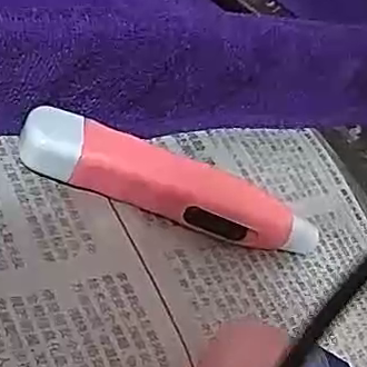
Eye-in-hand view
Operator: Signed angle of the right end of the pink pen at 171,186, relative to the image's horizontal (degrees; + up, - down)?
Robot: -20
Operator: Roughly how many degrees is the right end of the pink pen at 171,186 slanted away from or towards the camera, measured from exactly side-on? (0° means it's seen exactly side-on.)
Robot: away by 23°
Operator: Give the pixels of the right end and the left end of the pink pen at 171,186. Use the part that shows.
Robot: 318,243 and 22,133
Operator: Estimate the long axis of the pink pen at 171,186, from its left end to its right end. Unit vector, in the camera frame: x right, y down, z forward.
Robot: [0.87, 0.31, 0.38]
